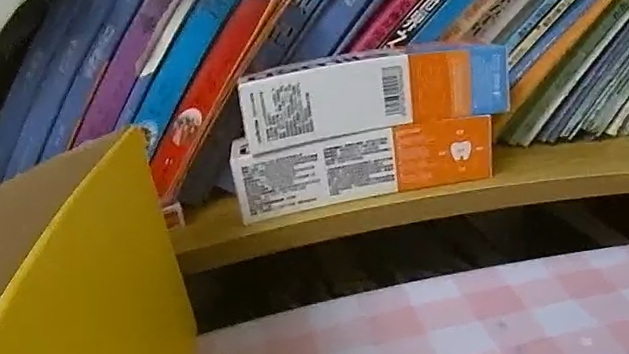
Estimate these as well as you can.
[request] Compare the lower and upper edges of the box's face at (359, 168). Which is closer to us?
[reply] the upper edge
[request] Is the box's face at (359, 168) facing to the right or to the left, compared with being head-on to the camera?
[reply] to the right
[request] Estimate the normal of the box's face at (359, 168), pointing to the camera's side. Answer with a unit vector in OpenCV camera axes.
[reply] [0.10, 0.27, -0.96]
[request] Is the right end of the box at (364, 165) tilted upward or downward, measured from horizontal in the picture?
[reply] upward
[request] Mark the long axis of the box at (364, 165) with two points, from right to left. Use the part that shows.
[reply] (494, 144) and (237, 197)
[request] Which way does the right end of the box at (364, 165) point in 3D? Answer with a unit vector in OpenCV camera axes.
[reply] [0.98, -0.21, 0.05]
